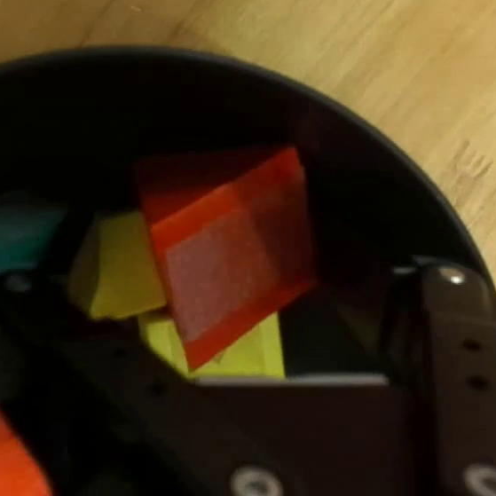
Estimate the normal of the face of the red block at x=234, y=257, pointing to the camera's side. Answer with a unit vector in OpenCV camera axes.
(0.54, 0.16, -0.83)

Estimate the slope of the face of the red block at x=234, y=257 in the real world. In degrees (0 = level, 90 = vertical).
17 degrees

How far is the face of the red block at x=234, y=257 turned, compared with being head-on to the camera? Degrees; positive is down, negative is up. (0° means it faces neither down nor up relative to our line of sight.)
12

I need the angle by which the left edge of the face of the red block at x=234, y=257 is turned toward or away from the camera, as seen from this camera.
toward by 32 degrees

